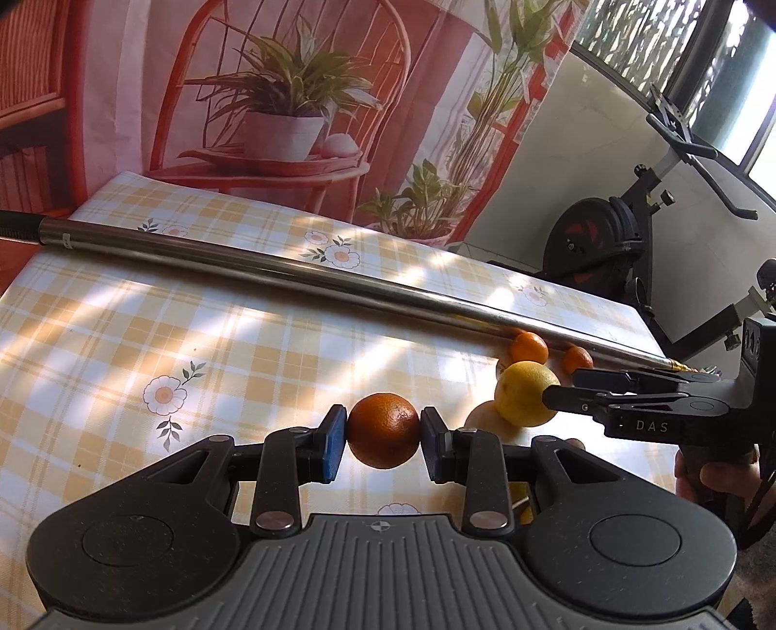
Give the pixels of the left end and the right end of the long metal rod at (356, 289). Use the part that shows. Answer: (38, 229) and (675, 369)
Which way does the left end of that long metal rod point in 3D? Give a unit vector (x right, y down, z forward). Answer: (-0.94, -0.20, -0.26)
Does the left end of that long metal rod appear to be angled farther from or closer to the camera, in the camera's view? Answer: Closer
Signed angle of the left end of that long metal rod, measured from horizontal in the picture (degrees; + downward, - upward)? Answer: -12
